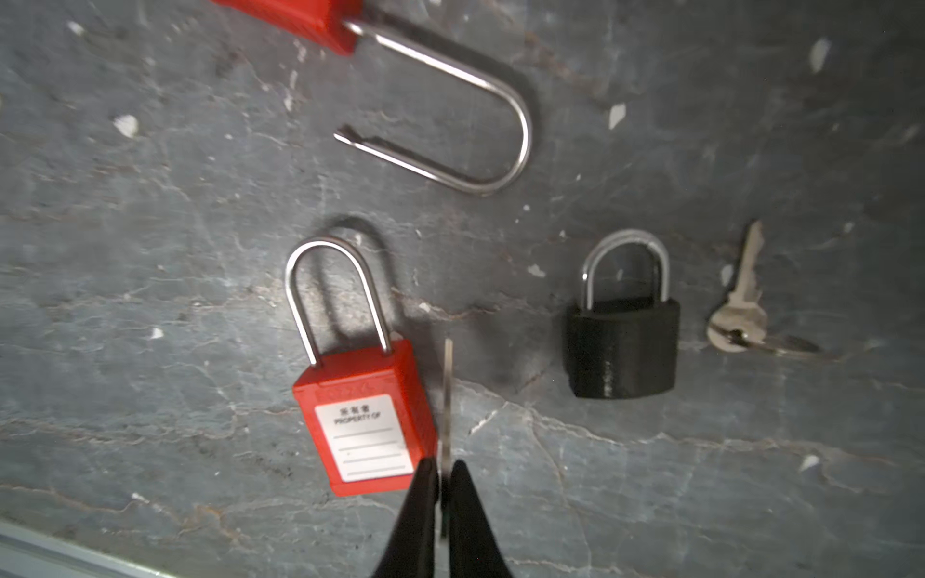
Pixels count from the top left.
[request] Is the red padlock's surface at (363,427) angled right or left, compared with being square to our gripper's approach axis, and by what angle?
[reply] 6 degrees left.
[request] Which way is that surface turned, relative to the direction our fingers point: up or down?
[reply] Up.
